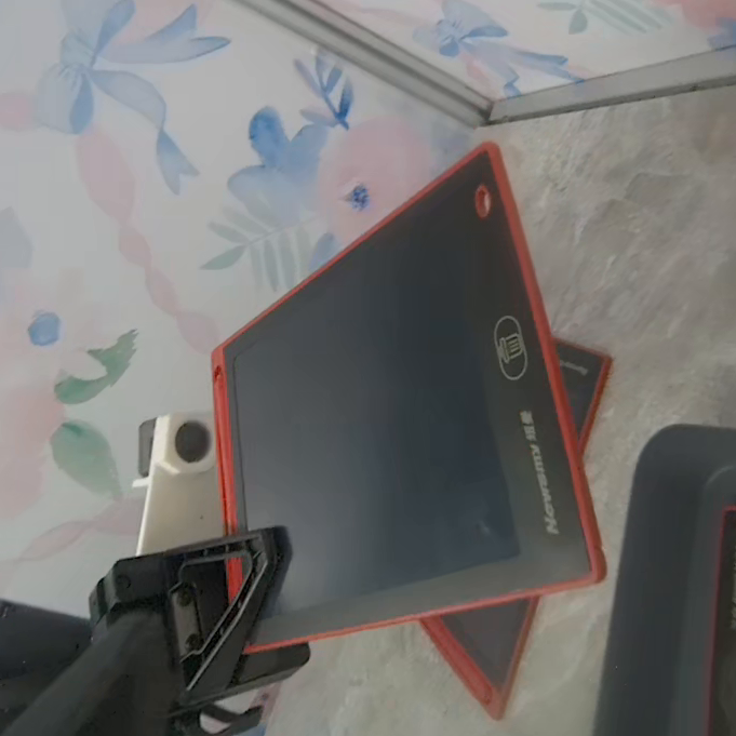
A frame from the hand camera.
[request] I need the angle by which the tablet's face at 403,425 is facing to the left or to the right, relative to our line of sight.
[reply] 48° left
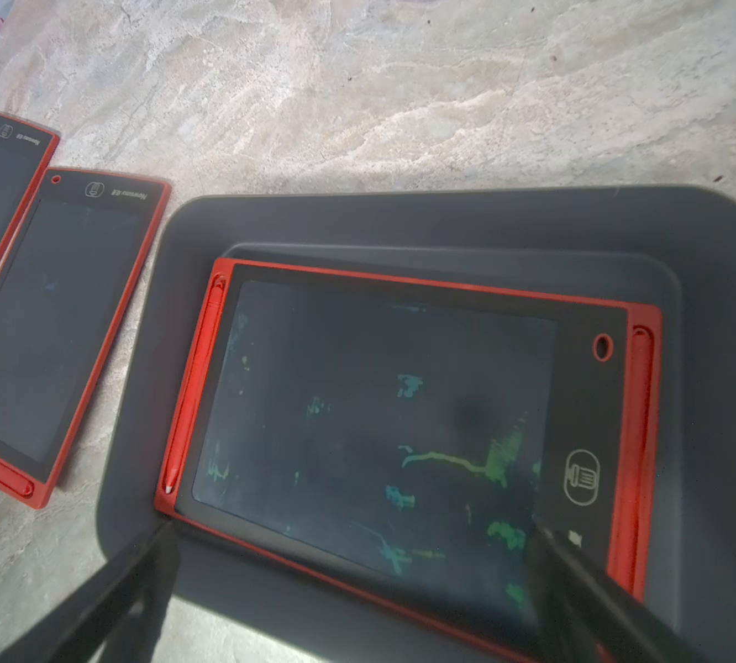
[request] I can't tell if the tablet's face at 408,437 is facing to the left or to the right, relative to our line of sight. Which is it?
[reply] left
